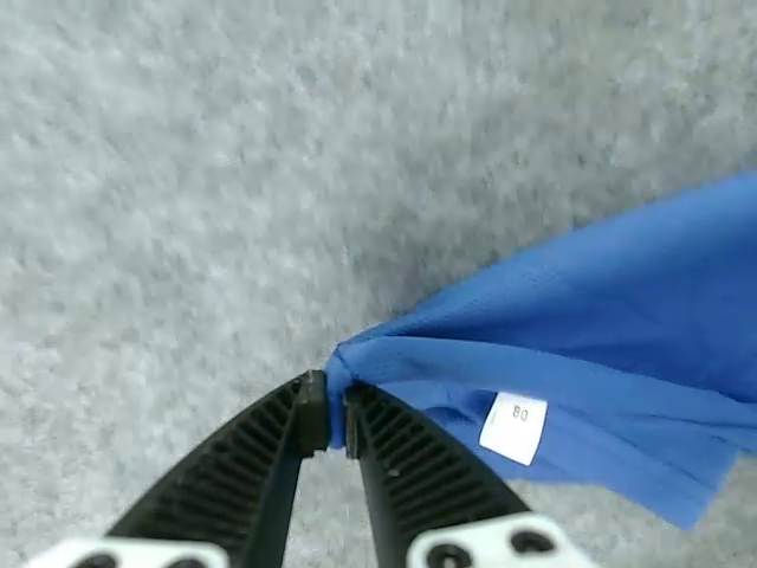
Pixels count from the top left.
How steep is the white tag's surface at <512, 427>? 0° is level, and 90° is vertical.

11 degrees

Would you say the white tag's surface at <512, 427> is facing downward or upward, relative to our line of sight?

down

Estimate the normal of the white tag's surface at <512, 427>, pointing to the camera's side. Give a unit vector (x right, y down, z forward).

(0.04, 0.33, -0.94)

